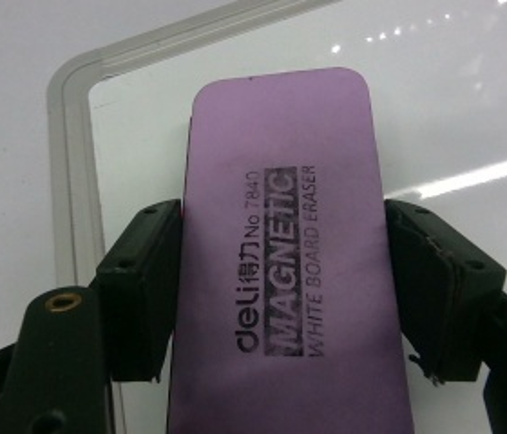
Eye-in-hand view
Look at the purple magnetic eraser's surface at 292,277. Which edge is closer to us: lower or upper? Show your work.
Normal (right, down, forward): x=-0.08, y=-0.35, z=-0.93
Result: the lower edge

